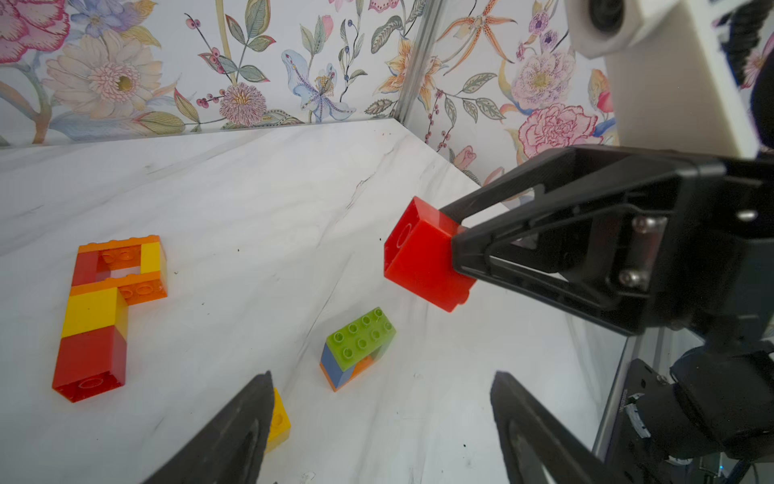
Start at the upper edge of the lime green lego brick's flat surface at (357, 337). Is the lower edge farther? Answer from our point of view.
No.
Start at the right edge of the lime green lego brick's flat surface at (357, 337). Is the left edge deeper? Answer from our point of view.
No.
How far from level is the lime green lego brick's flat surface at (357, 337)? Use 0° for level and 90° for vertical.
1 degree.
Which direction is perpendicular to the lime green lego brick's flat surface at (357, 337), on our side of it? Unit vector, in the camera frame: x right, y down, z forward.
[0.27, -0.69, -0.67]
